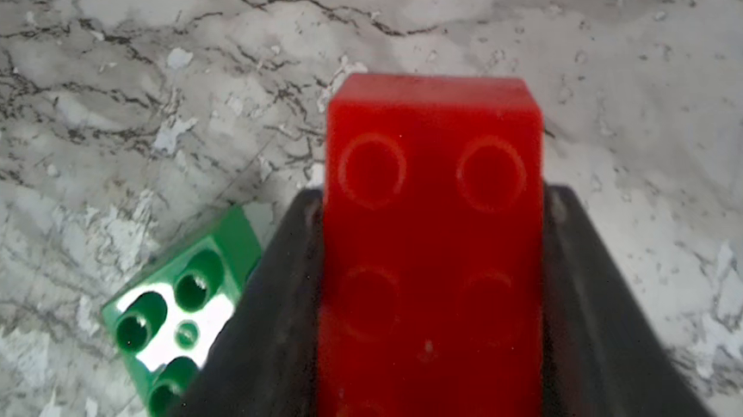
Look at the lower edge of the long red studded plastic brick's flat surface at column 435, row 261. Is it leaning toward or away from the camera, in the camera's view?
away
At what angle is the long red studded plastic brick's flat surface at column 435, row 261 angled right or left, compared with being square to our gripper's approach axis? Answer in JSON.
{"direction": "none", "degrees": 0}
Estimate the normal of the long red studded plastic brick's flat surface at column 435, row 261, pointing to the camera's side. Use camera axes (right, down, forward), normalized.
x=-0.07, y=0.34, z=-0.94
